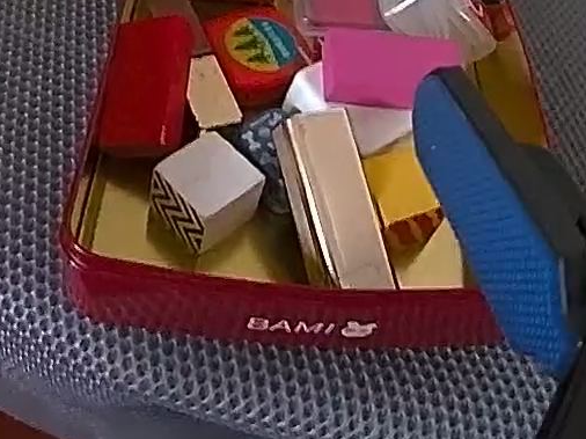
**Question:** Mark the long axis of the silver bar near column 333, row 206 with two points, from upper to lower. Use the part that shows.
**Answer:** column 301, row 112 and column 363, row 299

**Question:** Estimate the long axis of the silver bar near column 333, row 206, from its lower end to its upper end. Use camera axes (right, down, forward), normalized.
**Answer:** x=-0.29, y=-0.94, z=0.15

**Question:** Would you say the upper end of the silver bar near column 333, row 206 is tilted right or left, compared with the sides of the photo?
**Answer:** Left

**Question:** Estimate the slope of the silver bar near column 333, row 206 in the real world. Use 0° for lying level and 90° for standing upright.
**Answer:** 16°

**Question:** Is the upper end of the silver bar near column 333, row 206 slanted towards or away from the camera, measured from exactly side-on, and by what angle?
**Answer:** Away by 9°

